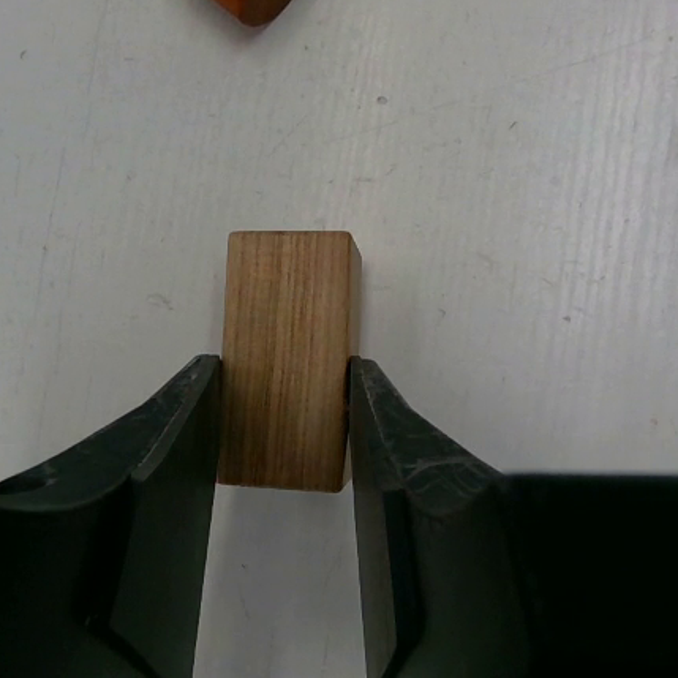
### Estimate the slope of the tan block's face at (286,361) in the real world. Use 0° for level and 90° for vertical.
6 deg

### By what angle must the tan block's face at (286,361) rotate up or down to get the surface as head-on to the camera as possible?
Turn it down by 2 deg

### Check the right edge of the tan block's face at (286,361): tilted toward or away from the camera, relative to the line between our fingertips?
Toward the camera

